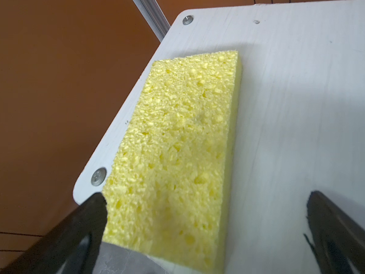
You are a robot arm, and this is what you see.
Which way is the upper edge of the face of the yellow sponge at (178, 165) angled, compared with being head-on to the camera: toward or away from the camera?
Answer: away from the camera
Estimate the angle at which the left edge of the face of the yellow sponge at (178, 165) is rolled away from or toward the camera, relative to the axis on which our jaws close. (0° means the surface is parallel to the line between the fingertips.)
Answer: away from the camera by 20°
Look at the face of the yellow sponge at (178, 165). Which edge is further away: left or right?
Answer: the left edge
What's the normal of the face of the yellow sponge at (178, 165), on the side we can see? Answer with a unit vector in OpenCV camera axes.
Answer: x=-0.43, y=-0.39, z=-0.81
